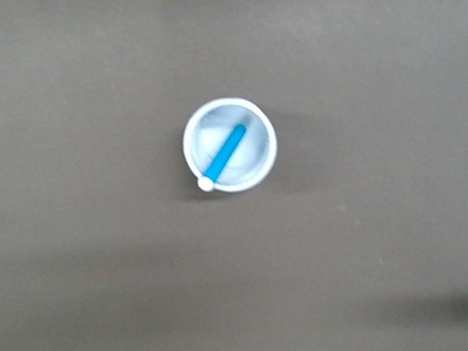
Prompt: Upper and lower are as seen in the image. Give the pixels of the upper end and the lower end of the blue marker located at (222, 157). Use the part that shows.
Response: (243, 124) and (202, 189)

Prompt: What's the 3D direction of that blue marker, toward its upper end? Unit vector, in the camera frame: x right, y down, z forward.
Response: x=0.37, y=-0.64, z=0.67

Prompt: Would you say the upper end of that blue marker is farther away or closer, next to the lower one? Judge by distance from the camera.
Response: Farther away.

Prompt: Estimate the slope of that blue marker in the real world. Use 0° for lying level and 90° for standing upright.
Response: 51°.

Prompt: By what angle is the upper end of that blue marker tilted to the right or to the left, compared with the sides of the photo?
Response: Right by 32°.

